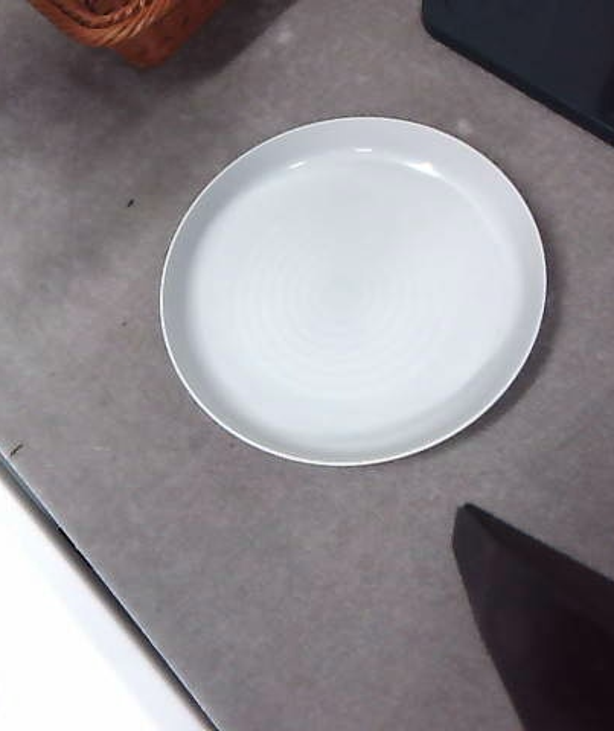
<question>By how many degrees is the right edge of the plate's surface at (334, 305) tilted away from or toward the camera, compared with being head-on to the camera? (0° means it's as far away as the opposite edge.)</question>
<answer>5° toward</answer>
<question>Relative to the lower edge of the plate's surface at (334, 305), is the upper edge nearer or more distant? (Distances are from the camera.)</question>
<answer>more distant</answer>
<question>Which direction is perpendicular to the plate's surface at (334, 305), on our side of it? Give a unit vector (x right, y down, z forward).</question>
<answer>x=-0.11, y=-0.30, z=-0.95</answer>
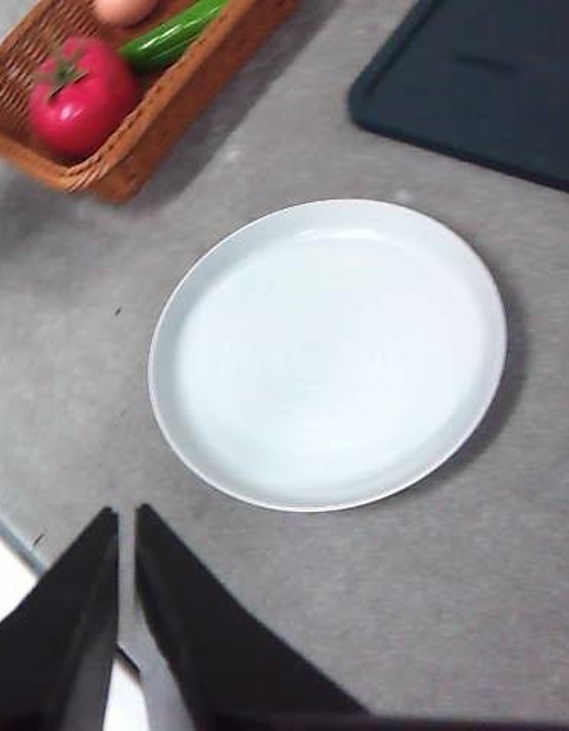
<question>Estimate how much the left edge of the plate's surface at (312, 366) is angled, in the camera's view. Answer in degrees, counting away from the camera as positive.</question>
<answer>14</answer>
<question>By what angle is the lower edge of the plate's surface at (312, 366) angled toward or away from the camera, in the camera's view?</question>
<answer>26° toward</answer>
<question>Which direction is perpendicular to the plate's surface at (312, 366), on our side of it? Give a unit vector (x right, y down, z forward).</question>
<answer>x=-0.25, y=-0.42, z=-0.87</answer>
